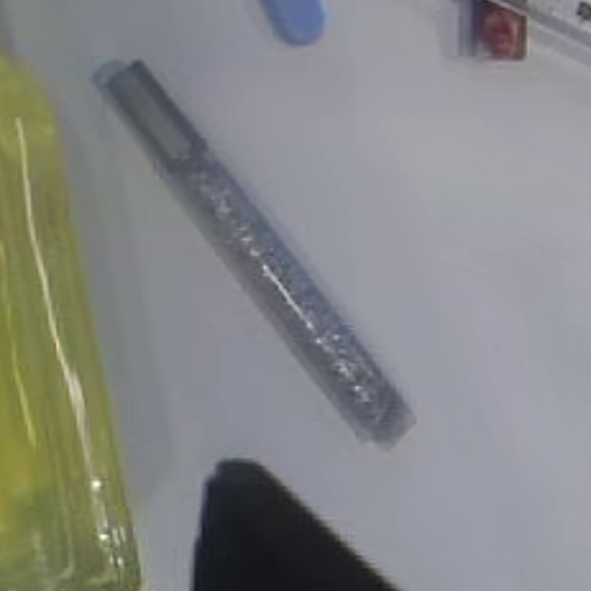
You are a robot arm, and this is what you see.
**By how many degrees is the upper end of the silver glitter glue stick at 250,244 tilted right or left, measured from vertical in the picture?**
37 degrees left.

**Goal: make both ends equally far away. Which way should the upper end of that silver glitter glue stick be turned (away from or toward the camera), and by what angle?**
Turn it 5 degrees away from the camera.

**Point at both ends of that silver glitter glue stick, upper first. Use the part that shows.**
113,60 and 397,440

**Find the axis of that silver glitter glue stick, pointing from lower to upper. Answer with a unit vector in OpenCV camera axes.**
x=-0.57, y=-0.81, z=-0.14

